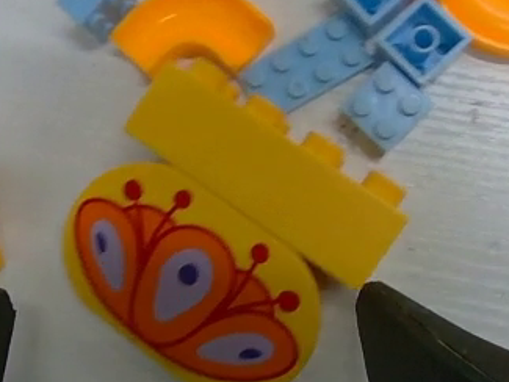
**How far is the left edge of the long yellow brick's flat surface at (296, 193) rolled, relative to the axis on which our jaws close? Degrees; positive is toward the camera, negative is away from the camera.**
-6

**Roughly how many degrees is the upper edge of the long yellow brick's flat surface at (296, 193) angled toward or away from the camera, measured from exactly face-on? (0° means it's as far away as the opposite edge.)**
Away by 2 degrees

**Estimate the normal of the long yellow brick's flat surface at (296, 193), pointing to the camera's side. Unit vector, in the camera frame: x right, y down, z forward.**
(-0.03, -0.05, -1.00)

